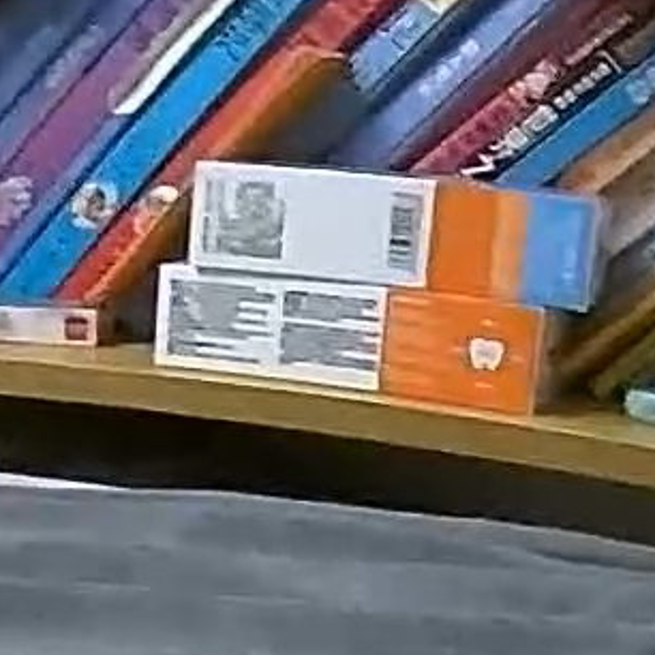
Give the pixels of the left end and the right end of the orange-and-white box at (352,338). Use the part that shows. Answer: (156,313) and (548,370)
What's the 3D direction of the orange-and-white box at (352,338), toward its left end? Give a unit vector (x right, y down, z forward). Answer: x=-0.94, y=-0.14, z=0.31
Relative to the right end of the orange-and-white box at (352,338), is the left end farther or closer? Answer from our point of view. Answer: farther
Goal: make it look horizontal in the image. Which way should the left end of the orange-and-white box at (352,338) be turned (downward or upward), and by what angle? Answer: turn it down by 8°
